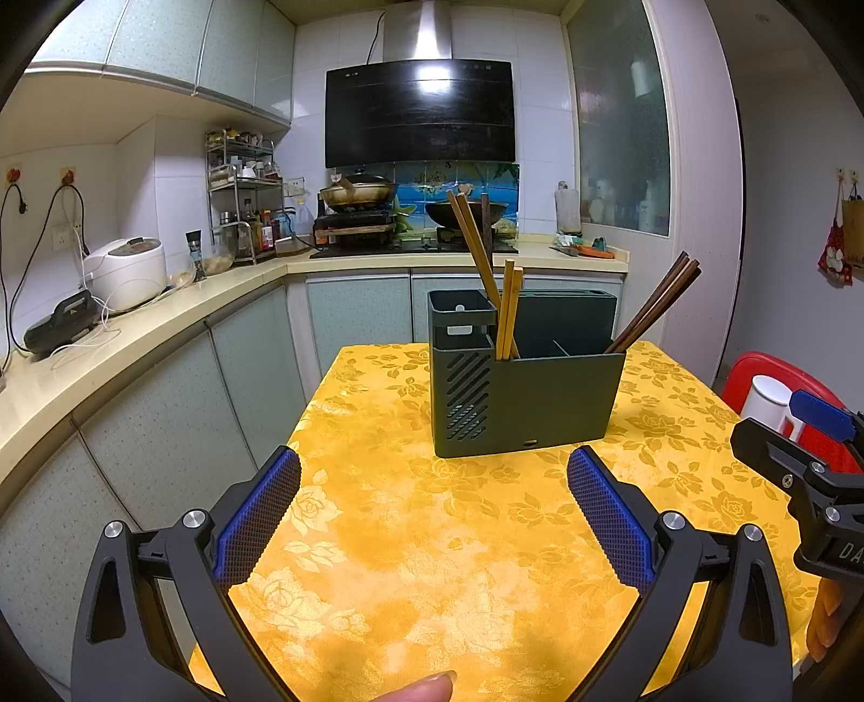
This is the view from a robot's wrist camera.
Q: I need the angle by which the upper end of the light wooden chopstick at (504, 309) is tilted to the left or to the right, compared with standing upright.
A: to the right by 4°
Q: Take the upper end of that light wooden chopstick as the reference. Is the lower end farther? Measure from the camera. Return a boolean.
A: true
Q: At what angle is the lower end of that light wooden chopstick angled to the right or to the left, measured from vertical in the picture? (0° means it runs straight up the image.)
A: to the left by 7°
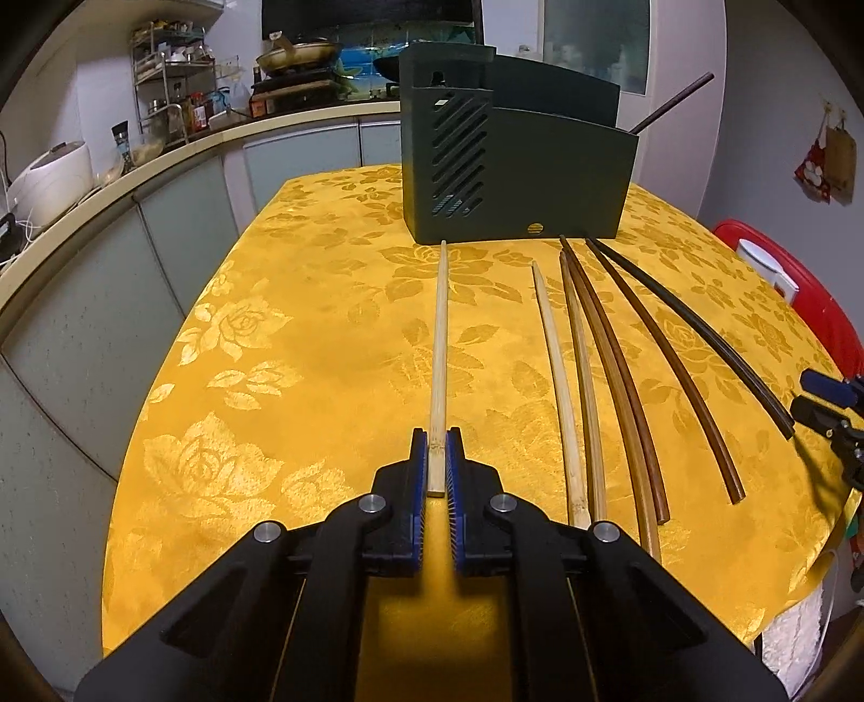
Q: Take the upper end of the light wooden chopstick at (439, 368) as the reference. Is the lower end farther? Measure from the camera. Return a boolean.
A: false
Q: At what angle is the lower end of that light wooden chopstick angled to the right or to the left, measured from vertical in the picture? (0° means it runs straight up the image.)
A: to the left by 2°
